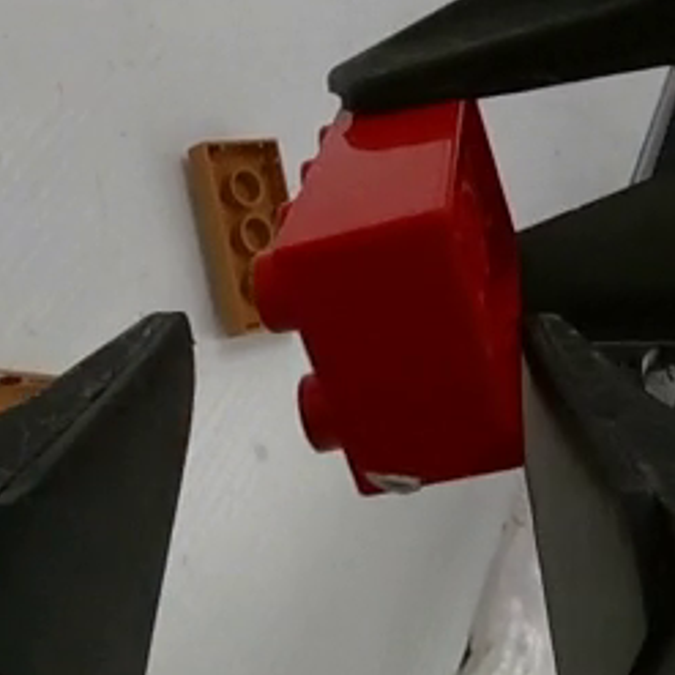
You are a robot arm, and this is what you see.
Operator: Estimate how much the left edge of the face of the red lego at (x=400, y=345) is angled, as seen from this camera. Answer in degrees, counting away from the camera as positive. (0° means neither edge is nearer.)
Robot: 3
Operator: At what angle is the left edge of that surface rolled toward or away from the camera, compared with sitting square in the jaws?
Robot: 3° away
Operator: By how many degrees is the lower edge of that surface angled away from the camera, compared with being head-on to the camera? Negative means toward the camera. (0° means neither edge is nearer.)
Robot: 29
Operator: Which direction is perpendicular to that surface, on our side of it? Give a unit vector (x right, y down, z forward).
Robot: x=-0.09, y=0.48, z=-0.87
